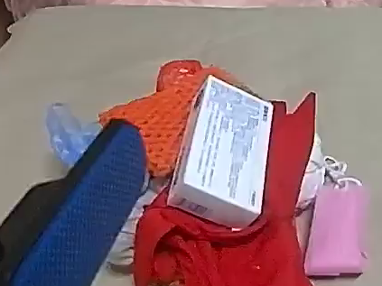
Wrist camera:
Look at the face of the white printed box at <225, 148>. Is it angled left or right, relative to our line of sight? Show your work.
Normal (right, down, forward): (0.37, -0.53, -0.76)
Result: Right
